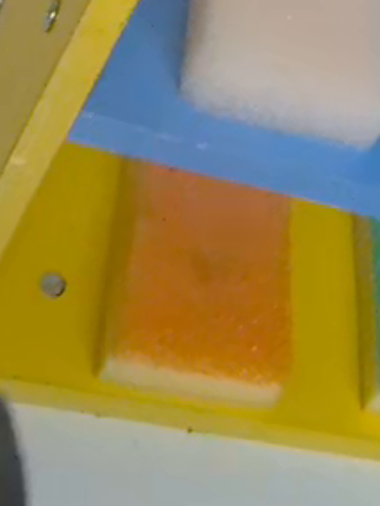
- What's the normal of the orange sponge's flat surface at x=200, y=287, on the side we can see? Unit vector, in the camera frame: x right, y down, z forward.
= (0.33, -0.49, -0.81)
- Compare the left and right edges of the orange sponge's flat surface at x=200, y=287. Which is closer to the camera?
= The left edge.
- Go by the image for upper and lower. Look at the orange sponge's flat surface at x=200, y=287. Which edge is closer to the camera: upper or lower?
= The lower edge.
